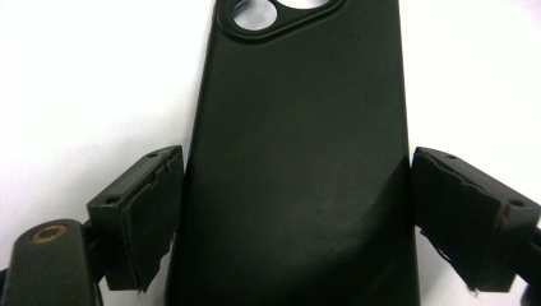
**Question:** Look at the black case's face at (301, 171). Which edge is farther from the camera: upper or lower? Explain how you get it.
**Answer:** Normal (right, down, forward): [-0.06, -0.28, -0.96]
Result: the upper edge

